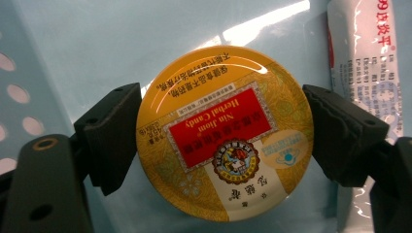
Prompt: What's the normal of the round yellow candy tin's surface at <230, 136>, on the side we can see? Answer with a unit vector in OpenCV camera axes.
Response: [-0.06, 0.06, -1.00]

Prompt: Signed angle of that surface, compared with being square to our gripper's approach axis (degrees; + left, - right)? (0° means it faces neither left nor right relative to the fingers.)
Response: 3

